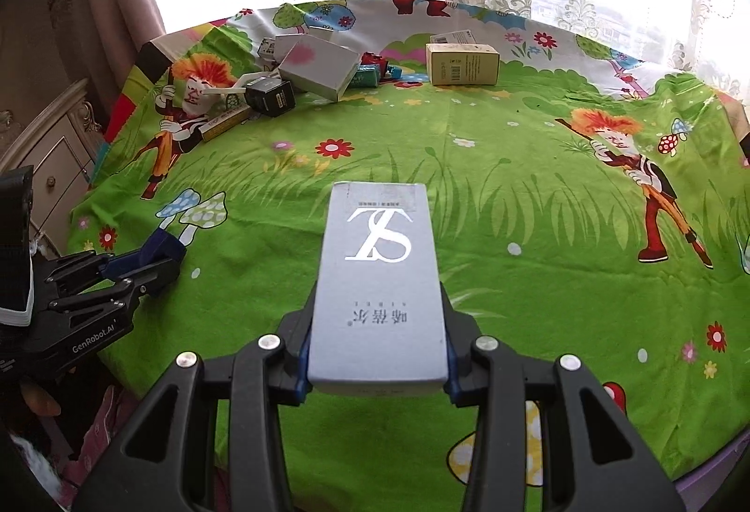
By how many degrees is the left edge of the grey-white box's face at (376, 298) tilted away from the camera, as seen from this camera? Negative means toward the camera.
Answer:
0
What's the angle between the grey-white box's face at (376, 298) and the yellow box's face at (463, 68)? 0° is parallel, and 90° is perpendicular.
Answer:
86 degrees.
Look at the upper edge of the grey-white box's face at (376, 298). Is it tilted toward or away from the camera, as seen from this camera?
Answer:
Away.
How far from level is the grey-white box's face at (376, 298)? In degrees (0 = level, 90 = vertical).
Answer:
6 degrees.
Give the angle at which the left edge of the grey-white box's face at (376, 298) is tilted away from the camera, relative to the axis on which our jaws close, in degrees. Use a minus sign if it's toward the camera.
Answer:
0
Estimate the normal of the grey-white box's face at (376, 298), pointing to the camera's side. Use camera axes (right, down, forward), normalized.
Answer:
(-0.01, -0.54, -0.84)
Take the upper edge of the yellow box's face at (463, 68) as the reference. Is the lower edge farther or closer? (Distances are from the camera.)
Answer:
Farther.
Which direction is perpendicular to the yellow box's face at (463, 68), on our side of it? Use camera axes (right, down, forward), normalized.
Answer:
(-0.03, 0.79, -0.61)
